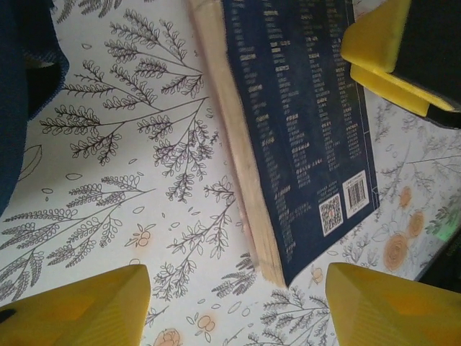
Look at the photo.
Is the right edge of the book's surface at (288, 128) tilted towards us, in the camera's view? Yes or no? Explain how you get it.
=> Normal (right, down, forward): (0.59, 0.03, -0.81)
Result: no
